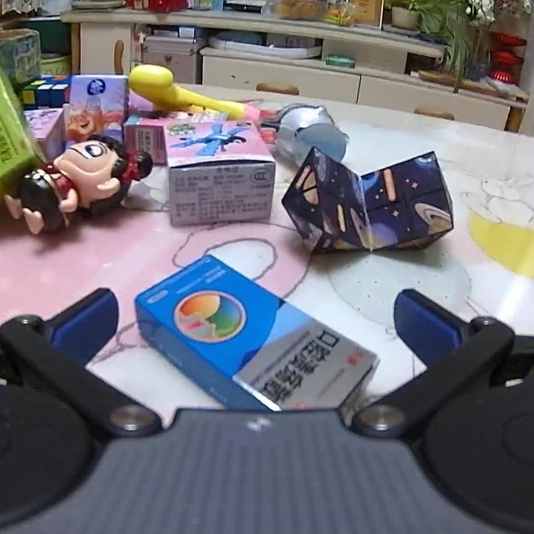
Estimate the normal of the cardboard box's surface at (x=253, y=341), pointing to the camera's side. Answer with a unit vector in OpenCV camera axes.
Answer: [0.07, -0.76, -0.64]
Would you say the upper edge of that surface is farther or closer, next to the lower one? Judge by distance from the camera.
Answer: Farther
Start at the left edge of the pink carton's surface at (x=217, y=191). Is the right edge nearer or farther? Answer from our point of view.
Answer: Farther
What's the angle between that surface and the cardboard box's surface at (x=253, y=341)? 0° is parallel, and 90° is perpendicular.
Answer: 88°
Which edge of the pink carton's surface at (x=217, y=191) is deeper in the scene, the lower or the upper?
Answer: The lower edge
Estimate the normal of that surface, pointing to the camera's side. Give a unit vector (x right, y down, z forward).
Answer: [0.24, 0.67, -0.70]
